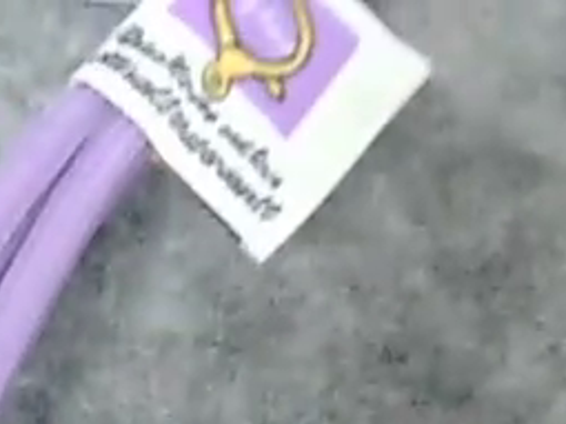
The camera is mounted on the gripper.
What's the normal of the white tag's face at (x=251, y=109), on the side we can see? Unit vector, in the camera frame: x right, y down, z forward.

(0.28, -0.36, -0.89)

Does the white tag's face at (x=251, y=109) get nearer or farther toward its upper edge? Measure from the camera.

Farther.

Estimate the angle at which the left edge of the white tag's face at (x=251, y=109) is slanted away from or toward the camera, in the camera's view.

Toward by 16°.

